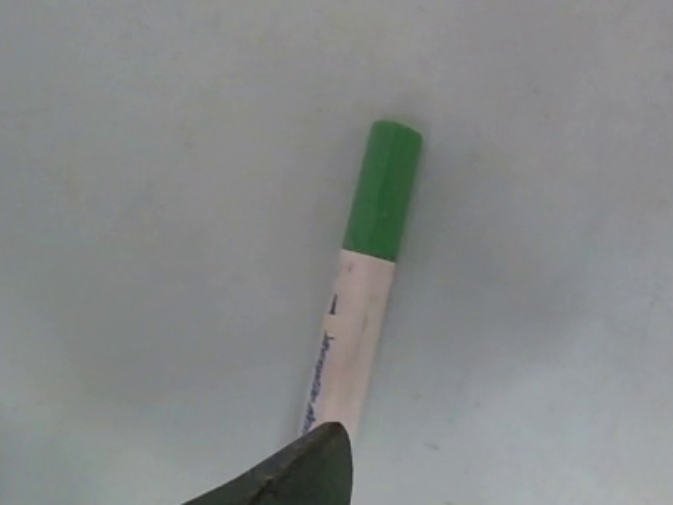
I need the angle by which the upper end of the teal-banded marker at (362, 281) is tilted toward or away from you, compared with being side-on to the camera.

toward me by 10 deg

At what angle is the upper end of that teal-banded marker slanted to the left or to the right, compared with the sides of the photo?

to the right by 12 deg

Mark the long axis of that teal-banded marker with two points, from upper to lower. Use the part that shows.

(397, 122) and (328, 437)

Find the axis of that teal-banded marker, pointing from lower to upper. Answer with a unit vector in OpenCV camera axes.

[0.22, -0.97, -0.14]

